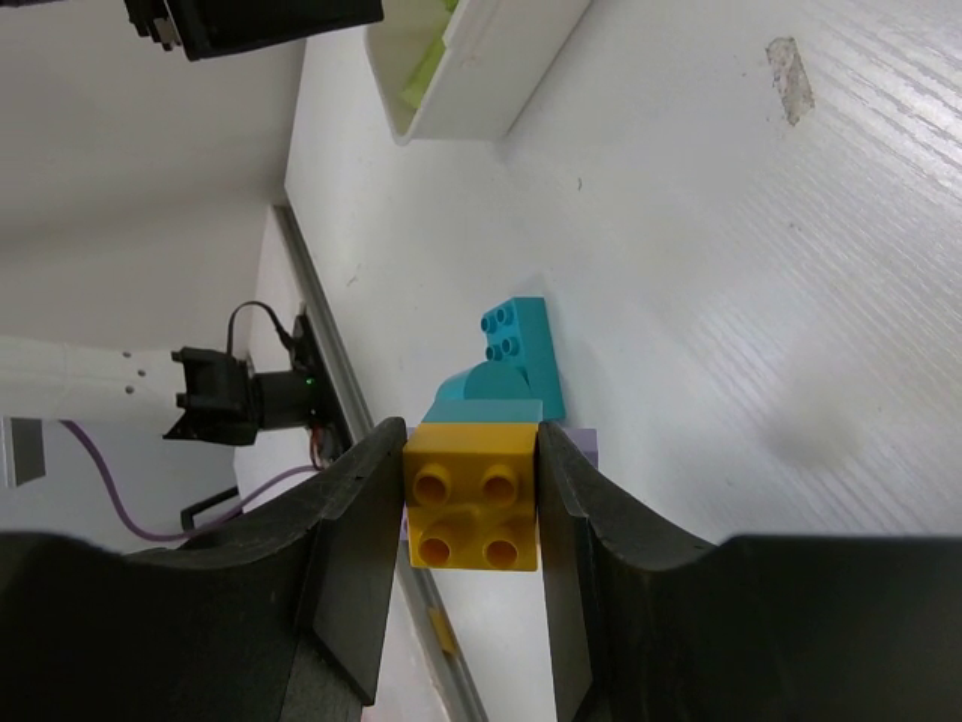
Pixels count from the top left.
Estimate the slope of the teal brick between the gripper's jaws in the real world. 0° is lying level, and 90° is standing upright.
51°
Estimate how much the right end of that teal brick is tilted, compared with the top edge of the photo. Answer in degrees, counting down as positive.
0
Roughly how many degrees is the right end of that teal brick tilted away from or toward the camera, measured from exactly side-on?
7° toward the camera
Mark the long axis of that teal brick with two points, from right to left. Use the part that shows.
(542, 411) and (423, 410)
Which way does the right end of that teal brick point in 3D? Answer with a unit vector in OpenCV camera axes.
[0.99, 0.00, -0.12]
